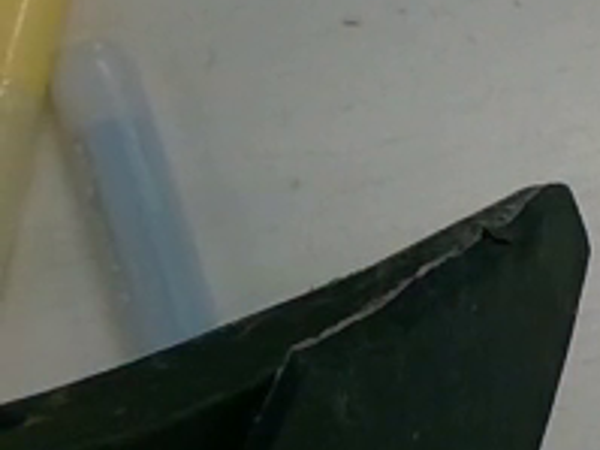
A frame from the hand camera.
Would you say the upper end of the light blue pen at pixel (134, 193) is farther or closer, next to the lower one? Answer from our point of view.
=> farther
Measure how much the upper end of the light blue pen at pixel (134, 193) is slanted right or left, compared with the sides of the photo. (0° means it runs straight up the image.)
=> left by 19 deg
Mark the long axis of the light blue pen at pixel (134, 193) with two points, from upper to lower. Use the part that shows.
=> (82, 43) and (186, 339)
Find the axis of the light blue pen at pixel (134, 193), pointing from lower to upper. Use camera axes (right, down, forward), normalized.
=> [-0.33, -0.91, 0.25]
